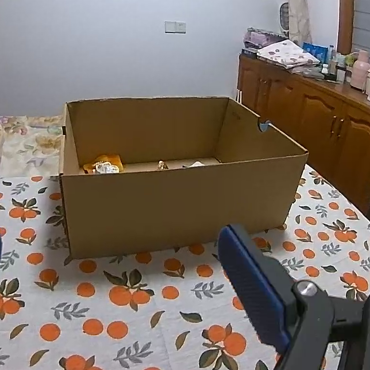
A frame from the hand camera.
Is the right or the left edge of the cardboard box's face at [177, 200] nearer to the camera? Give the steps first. Normal (right, down, forward): (0.33, 0.59, -0.74)
Result: The left edge
